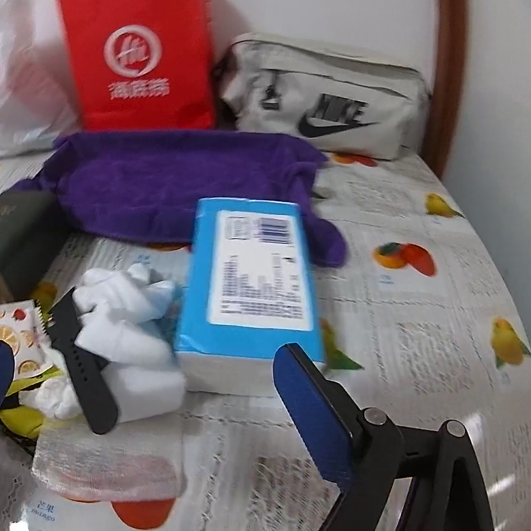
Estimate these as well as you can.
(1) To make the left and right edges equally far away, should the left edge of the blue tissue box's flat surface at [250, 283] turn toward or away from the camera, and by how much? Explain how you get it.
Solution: Normal (right, down, forward): x=0.12, y=-0.70, z=-0.70
Result: Turn it 7 degrees away from the camera
